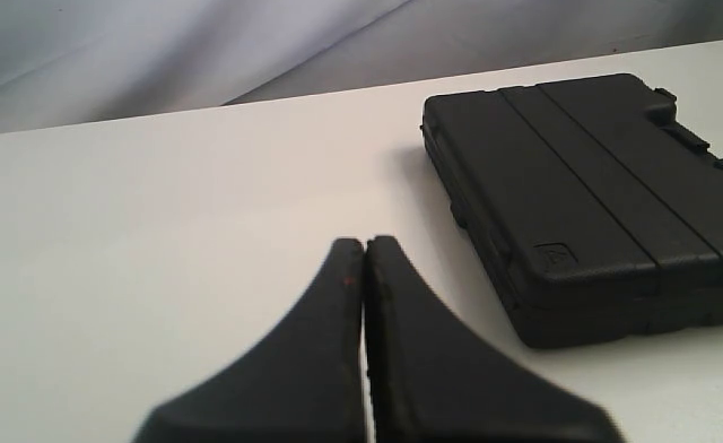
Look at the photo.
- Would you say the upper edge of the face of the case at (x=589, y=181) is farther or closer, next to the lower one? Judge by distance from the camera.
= Farther
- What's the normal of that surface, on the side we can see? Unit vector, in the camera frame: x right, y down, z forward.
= [-0.07, -0.80, -0.60]
